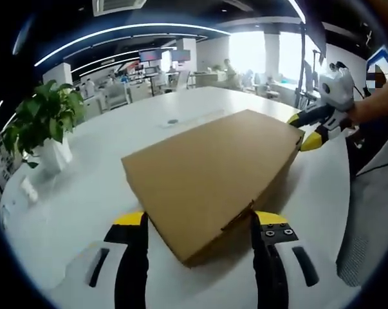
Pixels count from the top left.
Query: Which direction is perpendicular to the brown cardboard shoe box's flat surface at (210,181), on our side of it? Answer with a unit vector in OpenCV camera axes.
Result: x=-0.05, y=-0.79, z=-0.60
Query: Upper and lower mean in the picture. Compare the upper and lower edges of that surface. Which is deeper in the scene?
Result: upper
